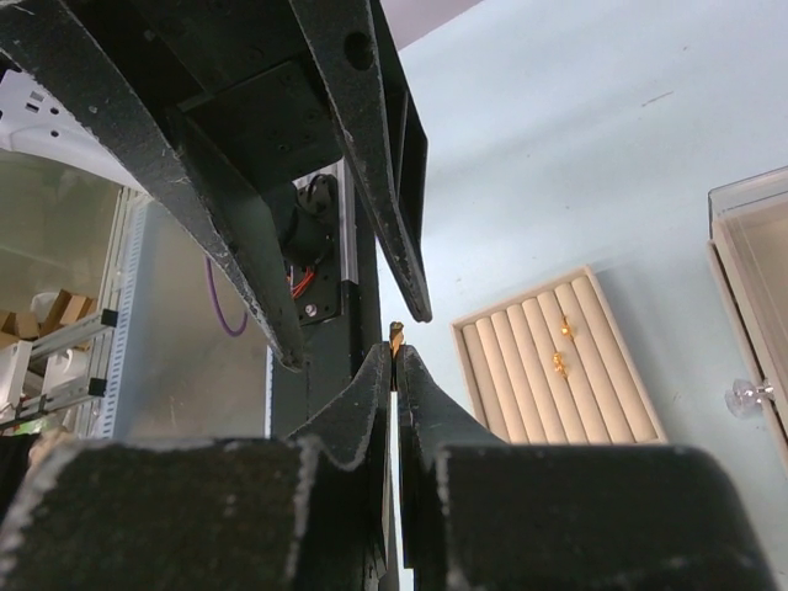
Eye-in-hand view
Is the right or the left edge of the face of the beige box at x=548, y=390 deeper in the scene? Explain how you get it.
Normal (right, down, forward): [-0.55, -0.28, -0.78]
Result: The left edge.

